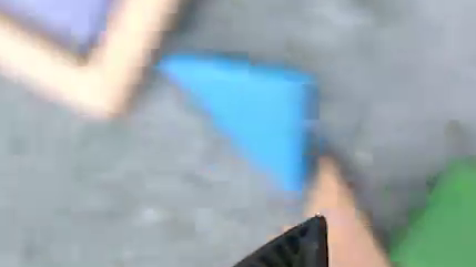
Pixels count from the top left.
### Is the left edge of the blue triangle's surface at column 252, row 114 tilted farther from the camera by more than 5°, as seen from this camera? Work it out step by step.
Normal (right, down, forward): x=-0.29, y=0.40, z=-0.87
Result: Yep.

